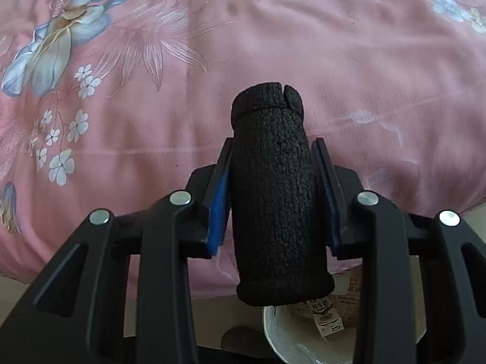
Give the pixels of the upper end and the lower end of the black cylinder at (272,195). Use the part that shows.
(263,83) and (283,304)
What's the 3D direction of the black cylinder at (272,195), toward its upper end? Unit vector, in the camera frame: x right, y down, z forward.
(-0.02, -0.93, 0.35)
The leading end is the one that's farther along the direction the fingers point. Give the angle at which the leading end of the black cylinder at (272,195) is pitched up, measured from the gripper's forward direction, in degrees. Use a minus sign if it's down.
33
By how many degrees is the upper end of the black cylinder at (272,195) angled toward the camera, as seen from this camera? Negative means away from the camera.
-21
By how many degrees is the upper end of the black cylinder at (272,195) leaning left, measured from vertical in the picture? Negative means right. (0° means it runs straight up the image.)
5
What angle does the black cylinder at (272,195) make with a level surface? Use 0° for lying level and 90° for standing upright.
3°
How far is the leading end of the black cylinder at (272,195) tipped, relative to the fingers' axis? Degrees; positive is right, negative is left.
-6
